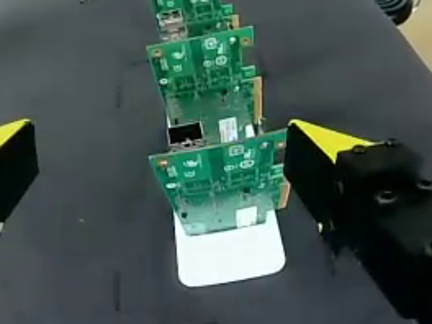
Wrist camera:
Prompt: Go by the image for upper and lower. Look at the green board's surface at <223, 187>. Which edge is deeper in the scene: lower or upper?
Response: Lower.

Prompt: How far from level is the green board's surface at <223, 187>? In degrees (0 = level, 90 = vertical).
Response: 90°.

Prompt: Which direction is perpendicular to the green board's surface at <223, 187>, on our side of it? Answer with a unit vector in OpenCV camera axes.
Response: (0.15, 0.85, -0.51)

